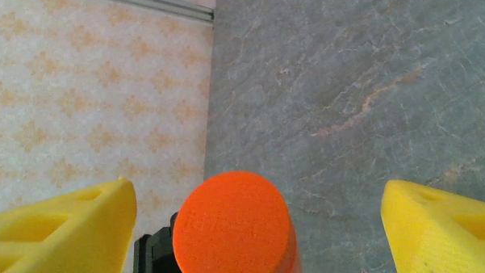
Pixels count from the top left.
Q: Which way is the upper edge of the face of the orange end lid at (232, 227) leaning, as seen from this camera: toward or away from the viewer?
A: Away.
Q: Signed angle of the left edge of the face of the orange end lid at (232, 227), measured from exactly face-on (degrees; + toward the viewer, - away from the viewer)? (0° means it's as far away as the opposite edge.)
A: -10
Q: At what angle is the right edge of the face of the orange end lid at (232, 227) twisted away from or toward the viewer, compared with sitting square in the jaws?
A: 5 degrees toward.
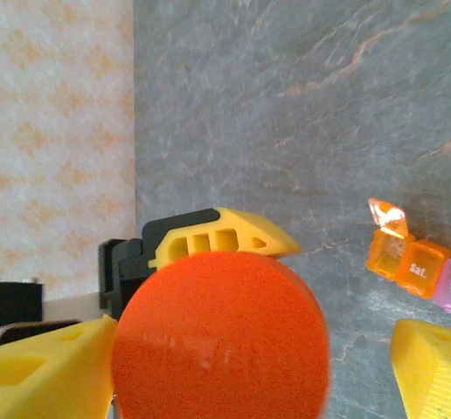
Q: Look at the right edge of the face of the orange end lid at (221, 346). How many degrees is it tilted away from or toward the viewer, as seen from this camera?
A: 12 degrees toward.
